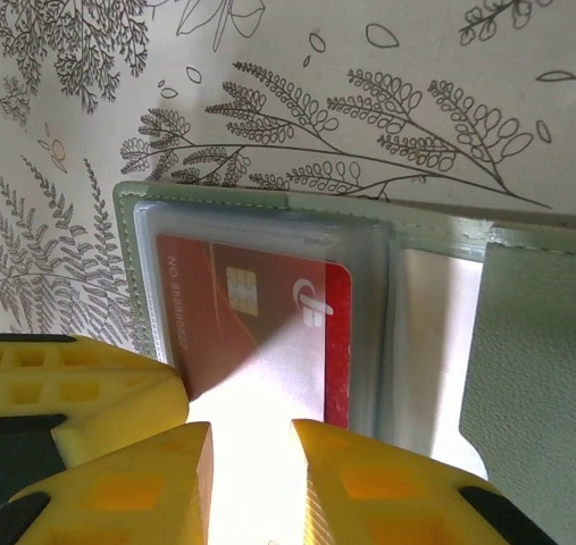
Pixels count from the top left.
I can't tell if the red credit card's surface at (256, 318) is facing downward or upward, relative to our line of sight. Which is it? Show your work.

Normal (right, down, forward): x=-0.53, y=0.32, z=-0.79
Result: down

